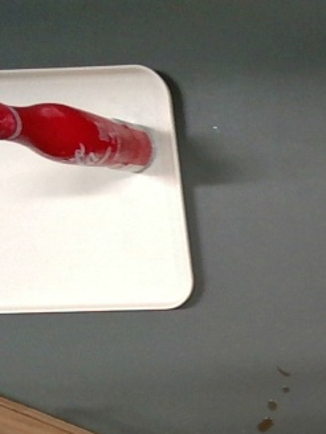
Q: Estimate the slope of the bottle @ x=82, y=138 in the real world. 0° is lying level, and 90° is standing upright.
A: 83 degrees
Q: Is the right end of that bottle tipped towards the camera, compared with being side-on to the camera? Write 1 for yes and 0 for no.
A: 0
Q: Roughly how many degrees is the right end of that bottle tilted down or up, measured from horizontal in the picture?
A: Down by 11 degrees
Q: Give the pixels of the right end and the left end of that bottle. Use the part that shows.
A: x=152, y=152 and x=0, y=122
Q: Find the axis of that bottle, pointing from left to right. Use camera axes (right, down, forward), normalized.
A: [0.59, -0.01, 0.80]
